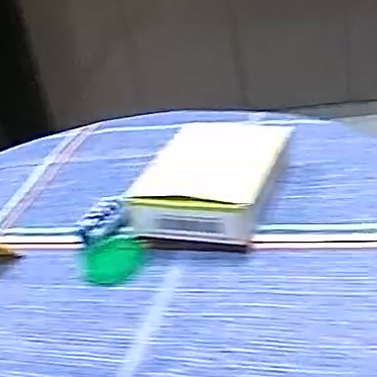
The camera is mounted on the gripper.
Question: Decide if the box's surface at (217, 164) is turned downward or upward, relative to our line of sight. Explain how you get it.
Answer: Normal (right, down, forward): [-0.13, -0.87, -0.48]
Result: Up.

